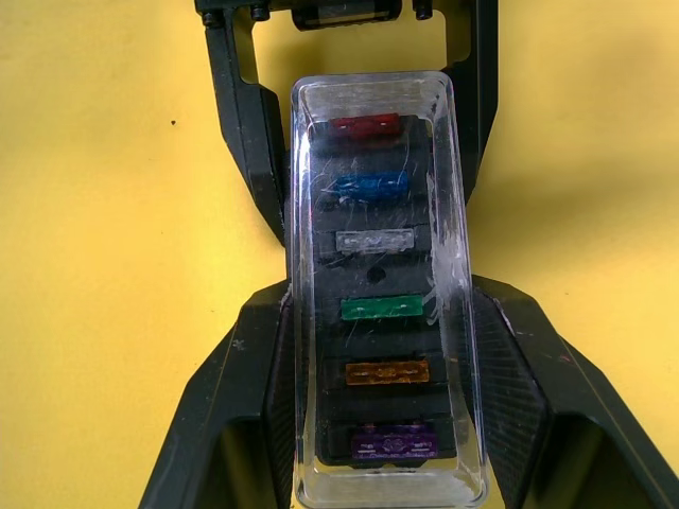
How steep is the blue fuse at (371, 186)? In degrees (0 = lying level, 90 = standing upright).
1 degree
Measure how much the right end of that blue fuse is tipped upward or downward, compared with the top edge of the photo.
upward by 2 degrees
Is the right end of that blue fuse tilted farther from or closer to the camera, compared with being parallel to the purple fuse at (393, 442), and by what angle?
farther from the camera by 3 degrees
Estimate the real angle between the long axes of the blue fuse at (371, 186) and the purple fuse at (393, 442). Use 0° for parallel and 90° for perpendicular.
3 degrees
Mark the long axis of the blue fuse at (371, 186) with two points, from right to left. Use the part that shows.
(408, 185) and (334, 188)
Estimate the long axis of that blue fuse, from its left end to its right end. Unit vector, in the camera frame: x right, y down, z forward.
x=1.00, y=-0.04, z=-0.02
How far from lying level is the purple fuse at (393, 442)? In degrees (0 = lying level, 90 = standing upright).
3 degrees
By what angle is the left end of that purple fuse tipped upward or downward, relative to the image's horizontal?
upward by 1 degree
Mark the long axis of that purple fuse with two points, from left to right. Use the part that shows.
(351, 441) and (437, 443)
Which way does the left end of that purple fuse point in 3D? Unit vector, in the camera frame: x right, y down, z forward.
x=-1.00, y=0.00, z=0.07
